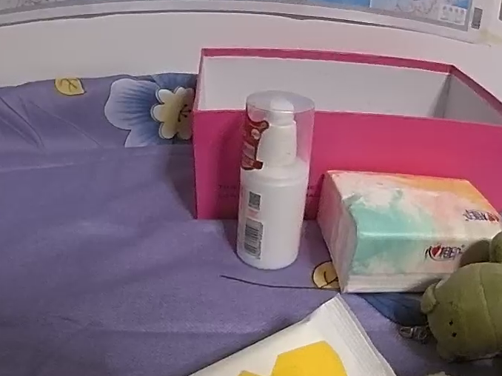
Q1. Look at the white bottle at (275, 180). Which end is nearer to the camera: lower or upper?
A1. the upper end

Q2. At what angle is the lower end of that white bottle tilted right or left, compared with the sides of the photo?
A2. 6° left

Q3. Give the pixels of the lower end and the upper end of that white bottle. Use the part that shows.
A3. (266, 269) and (283, 92)

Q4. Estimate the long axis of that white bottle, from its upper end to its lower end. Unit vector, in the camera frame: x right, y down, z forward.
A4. (-0.07, 0.91, 0.41)

